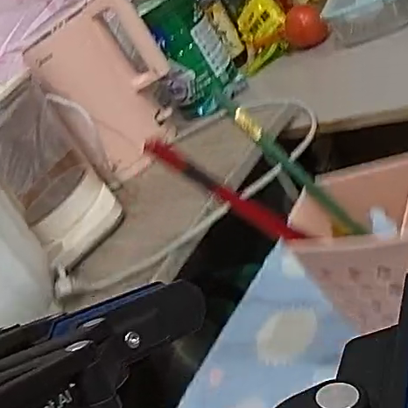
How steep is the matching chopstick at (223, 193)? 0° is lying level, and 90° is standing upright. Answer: 70°
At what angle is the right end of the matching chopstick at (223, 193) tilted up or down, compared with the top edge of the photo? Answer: 34° down
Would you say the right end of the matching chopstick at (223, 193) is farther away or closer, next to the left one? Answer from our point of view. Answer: Farther away
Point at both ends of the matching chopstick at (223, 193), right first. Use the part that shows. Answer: (302, 244) and (147, 140)
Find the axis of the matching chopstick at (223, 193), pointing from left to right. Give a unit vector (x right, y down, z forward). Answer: [0.75, 0.46, 0.48]
